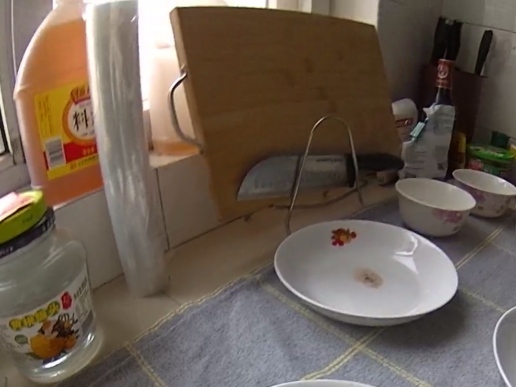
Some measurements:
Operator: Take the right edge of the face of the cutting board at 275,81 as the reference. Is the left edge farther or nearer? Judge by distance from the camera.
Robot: Nearer.
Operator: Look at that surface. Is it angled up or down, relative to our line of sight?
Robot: Up.
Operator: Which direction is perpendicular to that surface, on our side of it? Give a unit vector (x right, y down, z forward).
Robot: [0.61, -0.07, -0.79]
